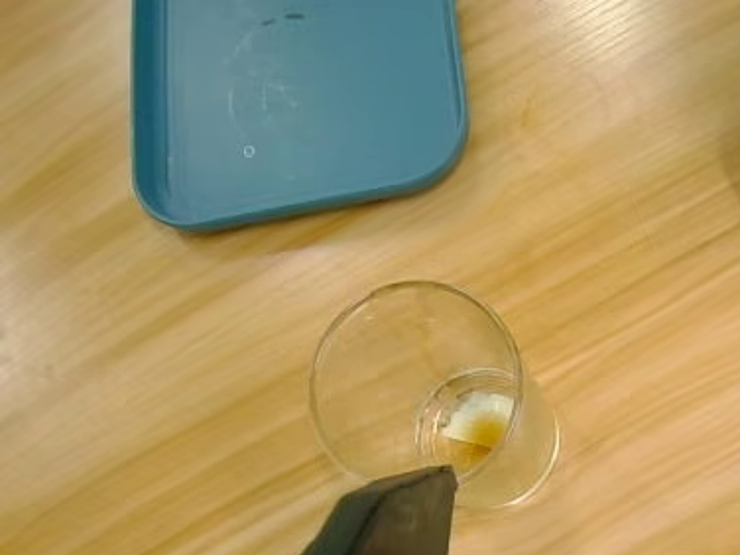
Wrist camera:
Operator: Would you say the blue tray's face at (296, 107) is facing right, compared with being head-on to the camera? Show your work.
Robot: Normal (right, down, forward): (-0.43, -0.42, -0.80)
Result: nope
